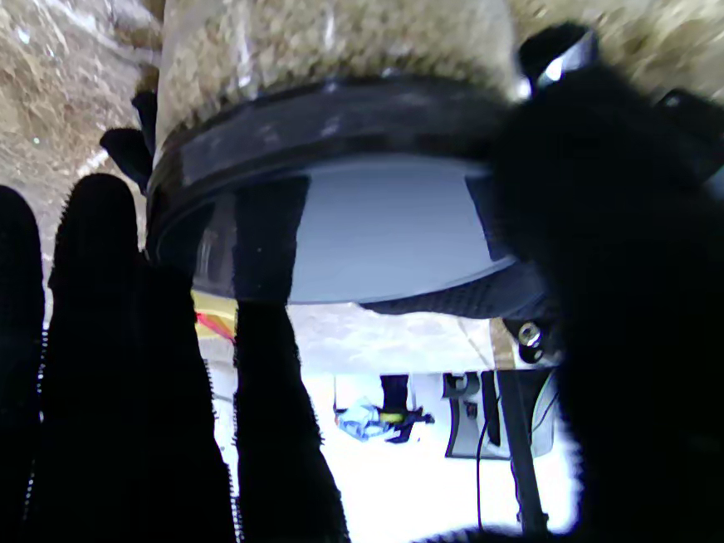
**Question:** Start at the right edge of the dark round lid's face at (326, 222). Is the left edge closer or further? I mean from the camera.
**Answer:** closer

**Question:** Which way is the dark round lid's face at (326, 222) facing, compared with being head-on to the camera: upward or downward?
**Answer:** down

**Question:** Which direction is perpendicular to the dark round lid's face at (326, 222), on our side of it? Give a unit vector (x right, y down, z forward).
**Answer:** x=0.10, y=0.90, z=-0.43

